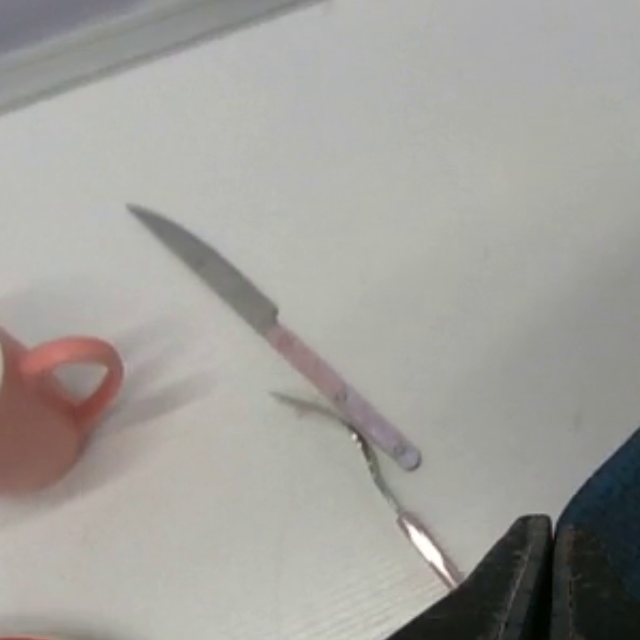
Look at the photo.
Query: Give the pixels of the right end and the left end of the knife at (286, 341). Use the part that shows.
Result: (416, 467) and (138, 198)
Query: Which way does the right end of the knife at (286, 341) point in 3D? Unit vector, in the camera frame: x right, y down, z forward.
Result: (0.64, 0.63, -0.44)
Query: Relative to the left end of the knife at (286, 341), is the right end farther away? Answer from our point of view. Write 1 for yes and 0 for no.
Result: 0
